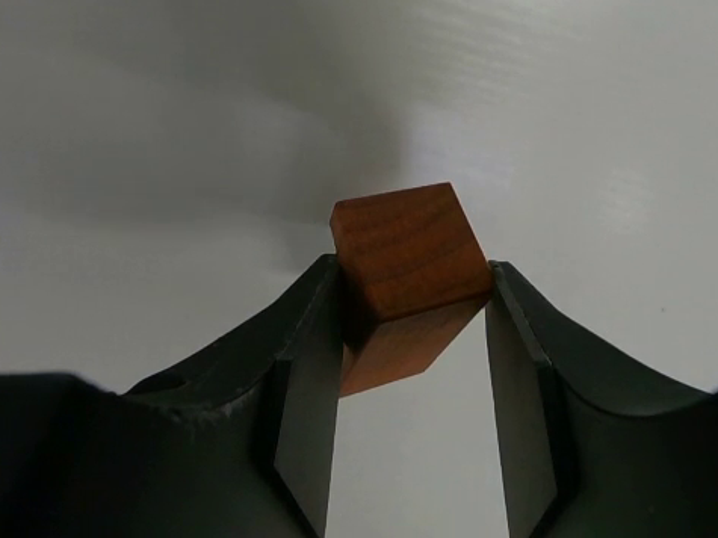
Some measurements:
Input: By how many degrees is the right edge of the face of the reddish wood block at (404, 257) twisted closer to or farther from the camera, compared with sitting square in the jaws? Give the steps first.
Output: Normal (right, down, forward): [0.07, -0.53, -0.85]
Line between the fingertips: [1.00, 0.00, -0.10]
Result: Farther by 9°.
